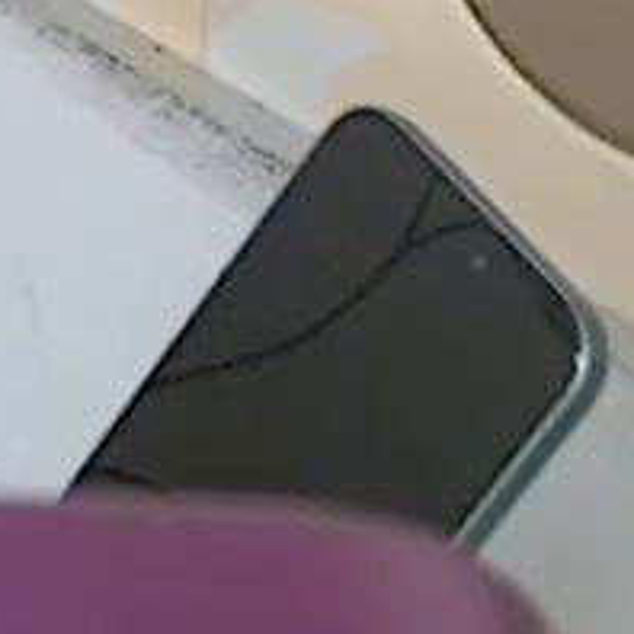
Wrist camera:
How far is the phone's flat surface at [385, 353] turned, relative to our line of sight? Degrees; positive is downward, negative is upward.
-13
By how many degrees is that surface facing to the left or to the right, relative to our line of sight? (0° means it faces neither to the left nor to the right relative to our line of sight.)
left by 34 deg
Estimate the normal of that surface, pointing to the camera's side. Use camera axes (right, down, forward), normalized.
(-0.57, -0.19, -0.80)
